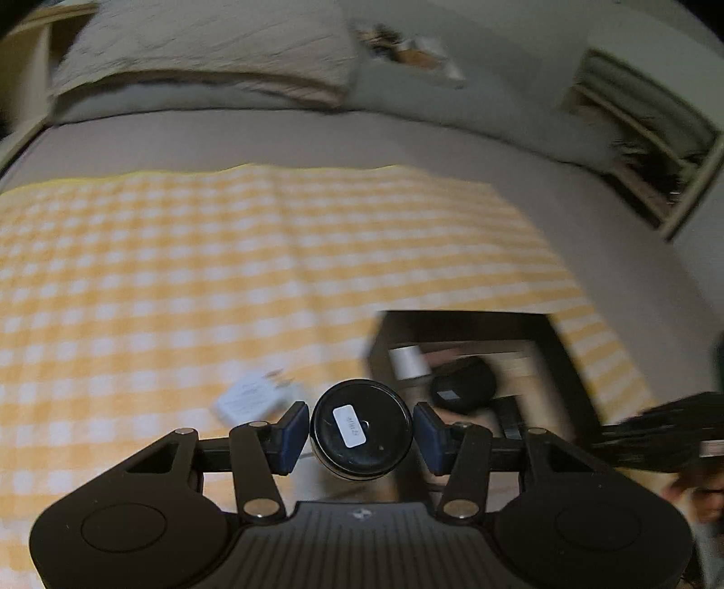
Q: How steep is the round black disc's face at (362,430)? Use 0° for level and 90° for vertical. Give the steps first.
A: Normal (right, down, forward): x=0.00, y=-0.54, z=-0.84
Up: x=0.24, y=-0.65, z=-0.72
Result: 17 degrees
